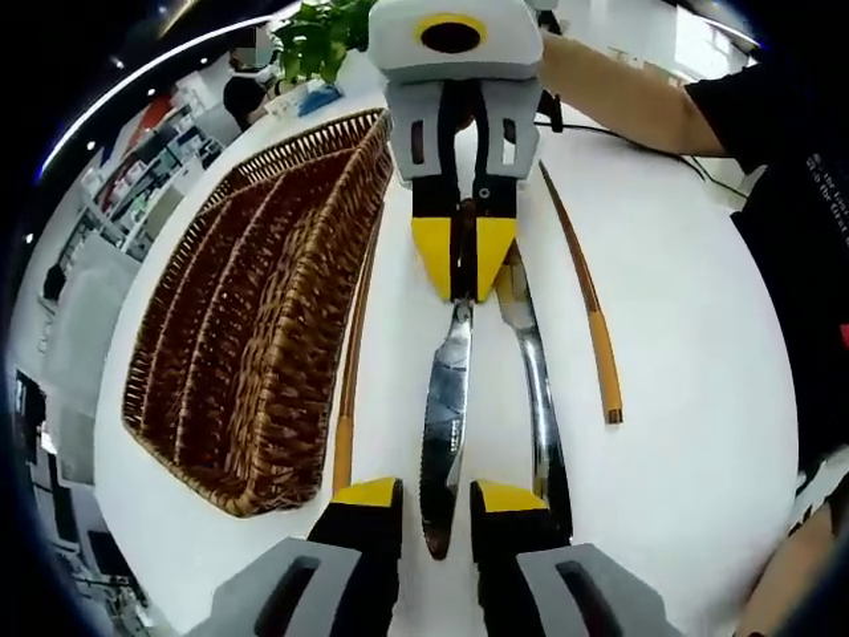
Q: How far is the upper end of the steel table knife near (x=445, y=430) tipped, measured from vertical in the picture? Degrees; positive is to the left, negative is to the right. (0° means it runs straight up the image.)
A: -6
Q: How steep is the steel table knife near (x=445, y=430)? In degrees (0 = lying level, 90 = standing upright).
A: 5 degrees
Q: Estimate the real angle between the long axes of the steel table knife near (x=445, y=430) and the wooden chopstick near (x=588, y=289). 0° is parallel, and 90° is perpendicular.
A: 5 degrees
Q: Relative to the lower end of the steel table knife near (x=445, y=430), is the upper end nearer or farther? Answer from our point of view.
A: Farther
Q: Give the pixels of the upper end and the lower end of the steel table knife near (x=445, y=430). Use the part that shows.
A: (x=458, y=299) and (x=430, y=558)
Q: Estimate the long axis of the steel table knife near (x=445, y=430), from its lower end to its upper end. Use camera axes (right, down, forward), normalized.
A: x=0.13, y=-0.84, z=0.52
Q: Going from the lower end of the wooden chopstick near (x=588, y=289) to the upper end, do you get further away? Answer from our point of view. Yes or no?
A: Yes
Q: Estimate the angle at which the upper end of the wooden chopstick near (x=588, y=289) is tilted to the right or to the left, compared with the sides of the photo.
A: 16 degrees to the left
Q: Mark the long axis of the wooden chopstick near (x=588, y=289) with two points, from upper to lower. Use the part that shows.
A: (x=538, y=161) and (x=613, y=424)
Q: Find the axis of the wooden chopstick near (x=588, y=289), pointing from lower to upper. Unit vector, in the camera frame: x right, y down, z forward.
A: x=0.05, y=-0.87, z=0.49
